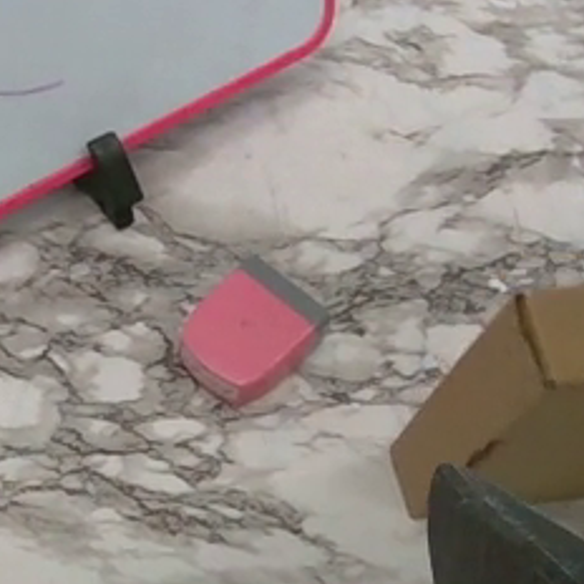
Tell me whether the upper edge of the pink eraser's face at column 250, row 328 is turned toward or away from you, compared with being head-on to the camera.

Away

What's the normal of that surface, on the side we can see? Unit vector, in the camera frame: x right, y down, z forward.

(0.13, -0.51, -0.85)

